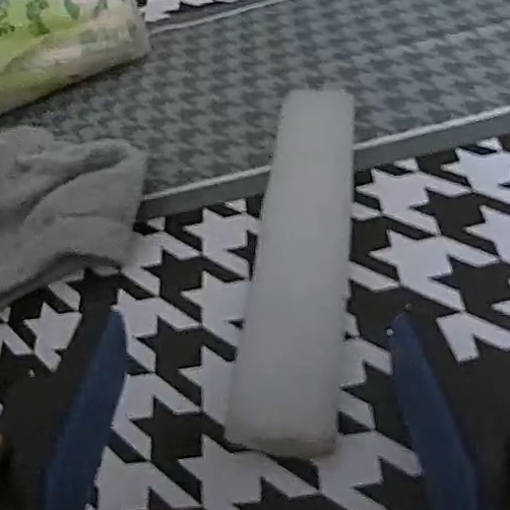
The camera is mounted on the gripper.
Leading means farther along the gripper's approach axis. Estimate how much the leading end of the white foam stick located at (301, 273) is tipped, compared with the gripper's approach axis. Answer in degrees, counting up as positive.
31
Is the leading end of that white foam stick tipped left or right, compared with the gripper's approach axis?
Right.
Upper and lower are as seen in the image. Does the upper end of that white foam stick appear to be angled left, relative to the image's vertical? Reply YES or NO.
NO
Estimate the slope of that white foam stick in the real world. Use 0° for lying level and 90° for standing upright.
1°.
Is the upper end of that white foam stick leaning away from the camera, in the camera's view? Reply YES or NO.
YES
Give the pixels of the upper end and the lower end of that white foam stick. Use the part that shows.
(326, 88) and (273, 456)
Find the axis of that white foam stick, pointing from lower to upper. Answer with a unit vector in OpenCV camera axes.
(0.16, -0.81, 0.57)
